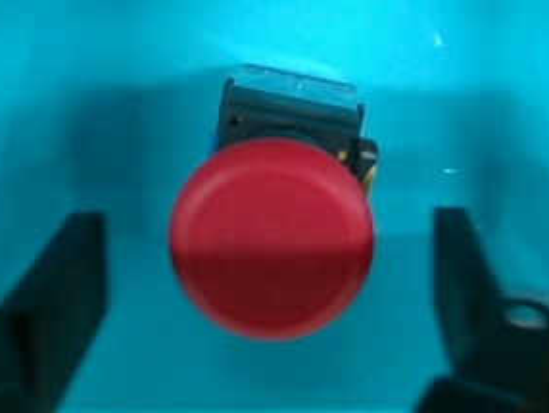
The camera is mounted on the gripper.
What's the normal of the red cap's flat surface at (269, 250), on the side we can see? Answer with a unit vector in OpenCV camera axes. x=-0.06, y=0.38, z=-0.92
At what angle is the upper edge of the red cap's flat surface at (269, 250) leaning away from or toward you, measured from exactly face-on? Toward by 26°.
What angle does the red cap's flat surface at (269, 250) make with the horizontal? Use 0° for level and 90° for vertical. 1°.
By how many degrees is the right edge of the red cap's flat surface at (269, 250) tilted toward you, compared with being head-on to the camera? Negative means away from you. 4
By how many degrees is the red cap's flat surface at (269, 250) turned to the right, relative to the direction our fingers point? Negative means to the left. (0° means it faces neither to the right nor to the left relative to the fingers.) 0
